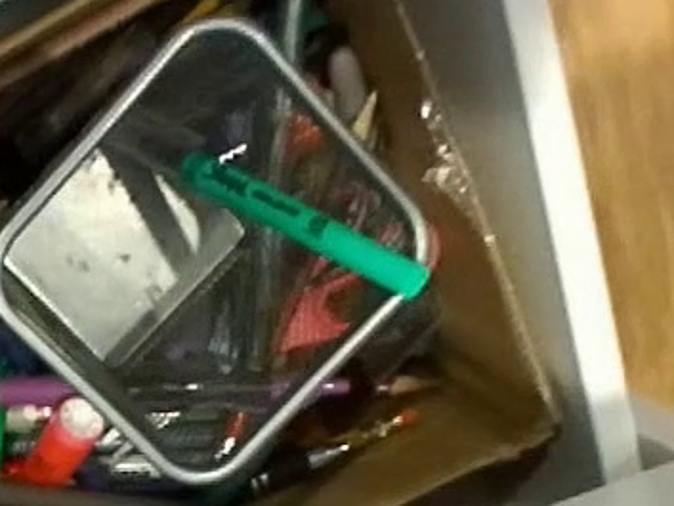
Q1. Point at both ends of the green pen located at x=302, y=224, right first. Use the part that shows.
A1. x=425, y=287 and x=182, y=162

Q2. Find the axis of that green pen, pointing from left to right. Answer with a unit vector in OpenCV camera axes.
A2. (0.84, 0.47, 0.26)

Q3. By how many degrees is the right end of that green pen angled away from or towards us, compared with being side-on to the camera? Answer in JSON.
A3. {"direction": "away", "degrees": 13}

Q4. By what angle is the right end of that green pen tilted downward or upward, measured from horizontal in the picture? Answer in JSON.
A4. {"direction": "down", "degrees": 27}

